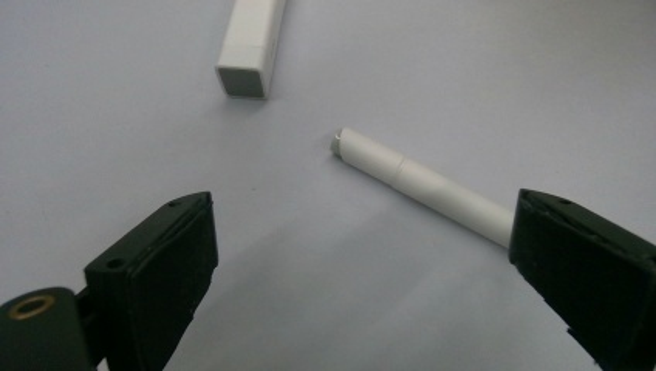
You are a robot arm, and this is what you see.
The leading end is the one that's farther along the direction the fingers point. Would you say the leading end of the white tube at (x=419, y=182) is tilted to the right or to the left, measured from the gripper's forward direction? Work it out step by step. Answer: Ends: left (x=334, y=137); right (x=515, y=233)
Axis, right to left (right, down, forward): [-0.87, -0.48, 0.13]
Fingers: [0.00, -0.32, 0.95]
Result: Left.
